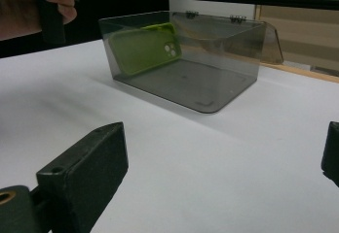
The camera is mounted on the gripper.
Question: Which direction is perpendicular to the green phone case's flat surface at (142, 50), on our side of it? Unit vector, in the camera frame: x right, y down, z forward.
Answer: [-0.69, 0.44, -0.58]

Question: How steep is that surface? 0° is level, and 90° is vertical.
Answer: 89 degrees

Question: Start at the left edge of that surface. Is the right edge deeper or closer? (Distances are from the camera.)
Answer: closer

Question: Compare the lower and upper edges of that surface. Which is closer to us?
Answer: upper

